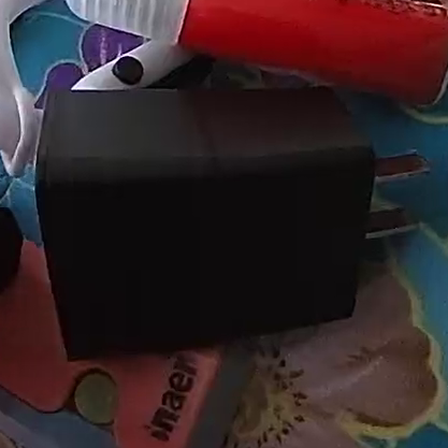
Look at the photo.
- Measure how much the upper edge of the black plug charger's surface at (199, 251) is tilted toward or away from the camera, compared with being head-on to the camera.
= 38° toward the camera.
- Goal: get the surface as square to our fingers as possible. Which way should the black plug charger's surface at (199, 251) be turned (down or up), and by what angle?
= Turn it 3° down.
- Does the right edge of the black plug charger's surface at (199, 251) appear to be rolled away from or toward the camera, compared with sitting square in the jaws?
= Away from the camera.
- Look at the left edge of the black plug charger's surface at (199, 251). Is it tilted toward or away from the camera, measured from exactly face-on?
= Toward the camera.
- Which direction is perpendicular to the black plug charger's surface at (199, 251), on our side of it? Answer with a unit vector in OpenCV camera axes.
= (0.20, 0.58, -0.79)
